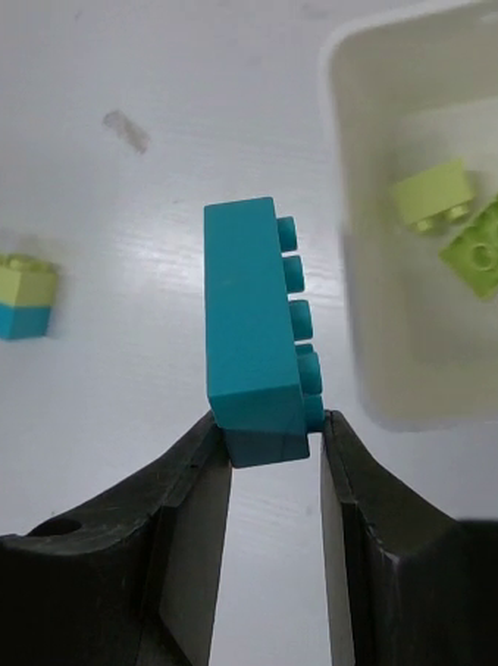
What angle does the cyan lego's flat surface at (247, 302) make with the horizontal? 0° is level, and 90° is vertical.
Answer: 45°
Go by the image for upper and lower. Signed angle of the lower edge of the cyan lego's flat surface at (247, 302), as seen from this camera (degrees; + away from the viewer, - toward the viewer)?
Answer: -44
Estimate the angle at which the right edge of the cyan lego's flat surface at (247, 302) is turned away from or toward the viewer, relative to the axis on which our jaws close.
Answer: toward by 6°
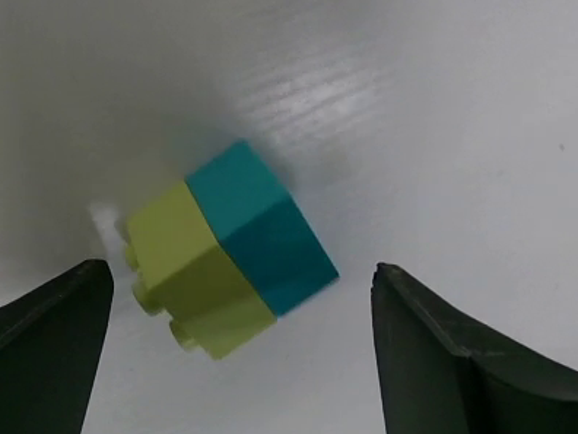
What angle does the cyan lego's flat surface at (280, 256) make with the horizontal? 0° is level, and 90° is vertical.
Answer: 5°
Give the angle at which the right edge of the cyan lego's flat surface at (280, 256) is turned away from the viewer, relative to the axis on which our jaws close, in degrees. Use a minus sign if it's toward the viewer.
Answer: 19
